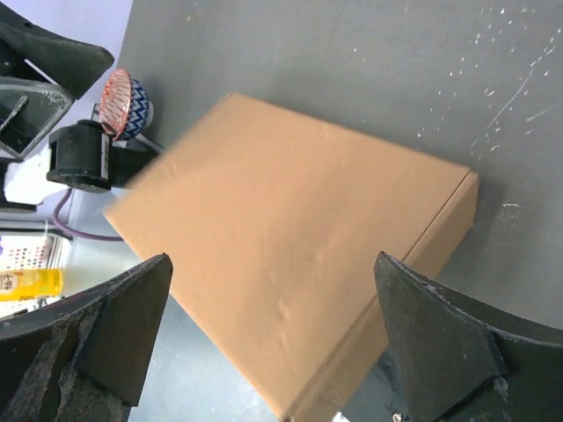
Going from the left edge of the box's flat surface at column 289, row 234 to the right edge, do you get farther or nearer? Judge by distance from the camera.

Nearer.

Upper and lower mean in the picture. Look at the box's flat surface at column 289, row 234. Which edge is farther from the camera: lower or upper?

Upper.

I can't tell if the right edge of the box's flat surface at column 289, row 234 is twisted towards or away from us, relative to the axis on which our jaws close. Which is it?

Towards.

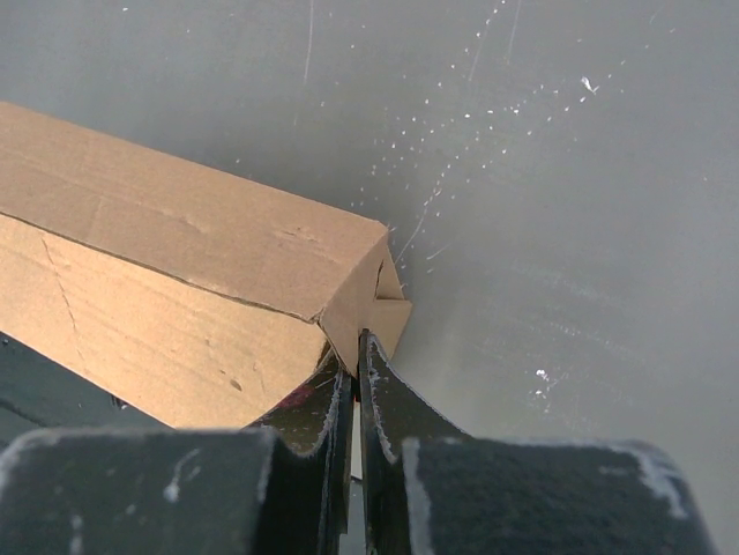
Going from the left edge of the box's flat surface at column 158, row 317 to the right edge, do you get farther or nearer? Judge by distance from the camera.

Nearer.

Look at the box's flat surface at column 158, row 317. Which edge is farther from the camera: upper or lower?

Lower.

